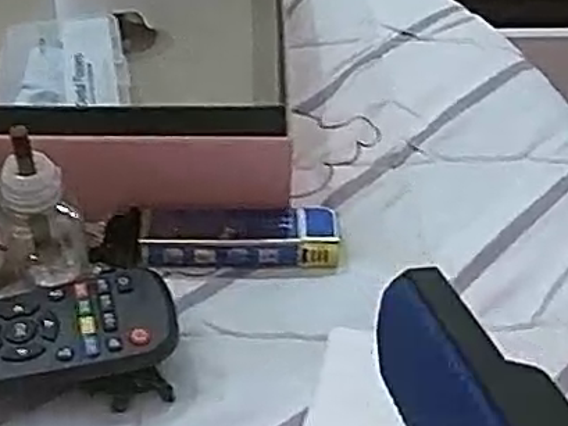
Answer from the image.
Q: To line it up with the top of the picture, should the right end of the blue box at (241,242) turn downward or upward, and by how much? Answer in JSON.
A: {"turn": "down", "degrees": 1}
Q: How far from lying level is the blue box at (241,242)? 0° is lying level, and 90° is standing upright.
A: 2°
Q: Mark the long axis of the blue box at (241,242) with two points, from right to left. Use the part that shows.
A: (342,238) and (139,243)
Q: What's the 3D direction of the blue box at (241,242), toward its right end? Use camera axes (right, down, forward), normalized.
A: (1.00, -0.03, 0.03)
